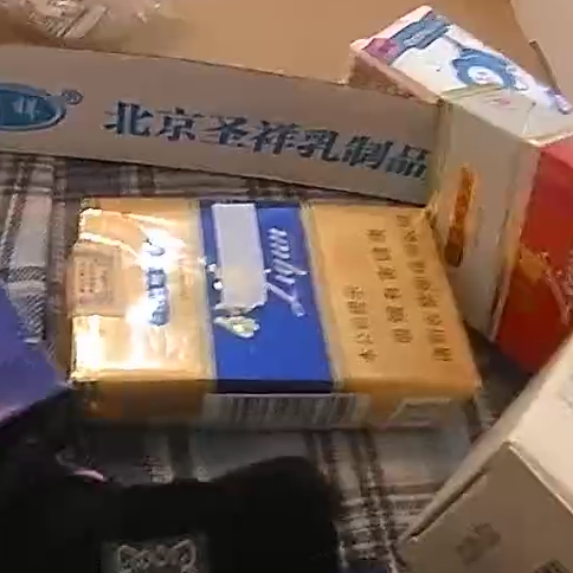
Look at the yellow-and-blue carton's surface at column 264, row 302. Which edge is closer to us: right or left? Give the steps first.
Normal (right, down, forward): [0.22, -0.60, -0.77]
Result: left
